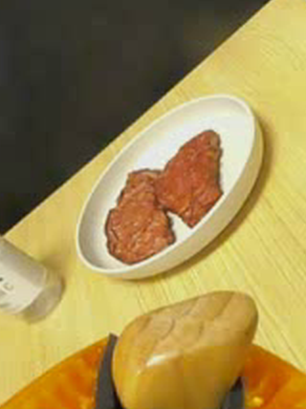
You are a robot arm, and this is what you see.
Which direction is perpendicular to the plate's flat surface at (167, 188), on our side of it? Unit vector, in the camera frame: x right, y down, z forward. x=-0.67, y=-0.57, z=-0.48
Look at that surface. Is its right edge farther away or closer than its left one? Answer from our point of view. Closer
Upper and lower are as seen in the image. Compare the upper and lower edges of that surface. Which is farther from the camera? The upper edge
